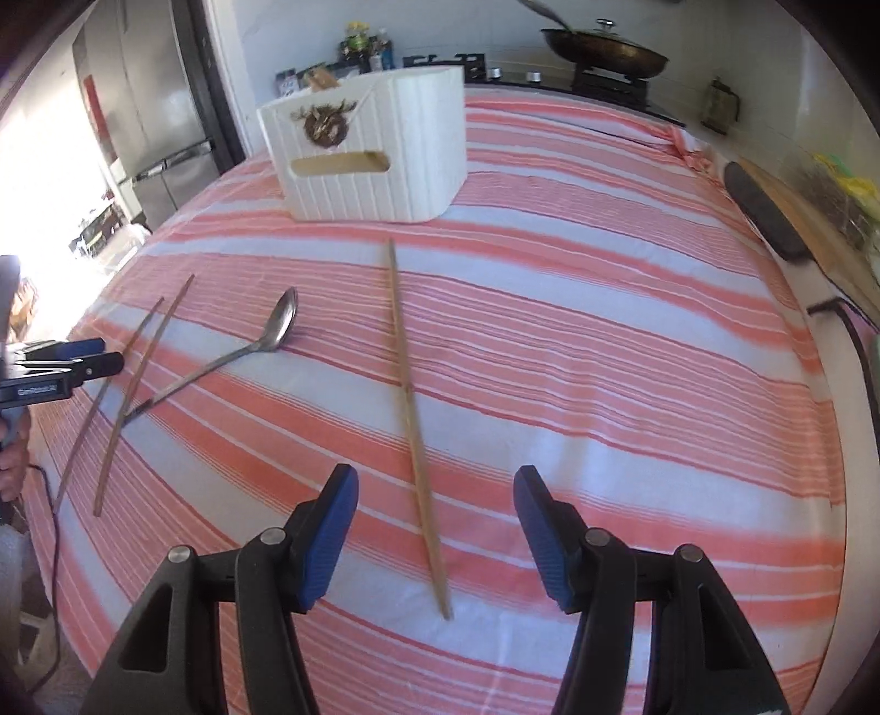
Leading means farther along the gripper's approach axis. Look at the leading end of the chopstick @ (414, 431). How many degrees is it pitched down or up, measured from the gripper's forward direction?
up by 42 degrees
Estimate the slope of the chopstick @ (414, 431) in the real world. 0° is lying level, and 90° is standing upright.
0 degrees
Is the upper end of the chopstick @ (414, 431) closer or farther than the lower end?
farther
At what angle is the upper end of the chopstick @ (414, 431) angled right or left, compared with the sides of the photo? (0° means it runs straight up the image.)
left by 9 degrees
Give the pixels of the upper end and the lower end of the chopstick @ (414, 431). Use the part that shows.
(388, 240) and (446, 620)
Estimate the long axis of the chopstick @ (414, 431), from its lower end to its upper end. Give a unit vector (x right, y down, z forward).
[-0.17, -0.78, 0.60]
